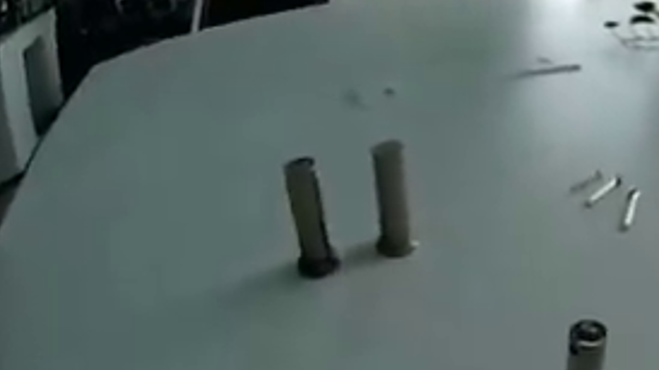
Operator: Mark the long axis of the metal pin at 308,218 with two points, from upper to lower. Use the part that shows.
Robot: 298,158 and 321,277
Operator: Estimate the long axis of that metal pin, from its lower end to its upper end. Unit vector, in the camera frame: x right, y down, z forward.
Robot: x=-0.15, y=-0.89, z=-0.43
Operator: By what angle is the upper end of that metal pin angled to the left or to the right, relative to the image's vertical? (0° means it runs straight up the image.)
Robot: 11 degrees to the left.
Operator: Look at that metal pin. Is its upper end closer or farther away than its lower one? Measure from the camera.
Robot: Closer.
